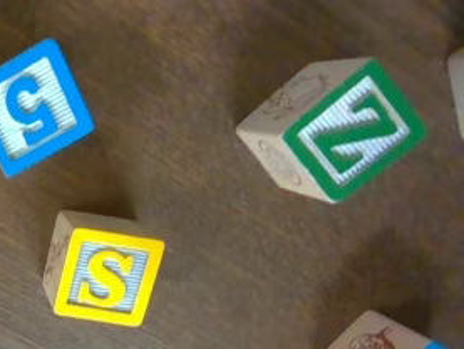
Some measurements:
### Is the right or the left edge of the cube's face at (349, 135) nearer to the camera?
Left.

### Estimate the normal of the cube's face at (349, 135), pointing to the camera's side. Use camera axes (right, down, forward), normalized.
(0.37, 0.13, -0.92)

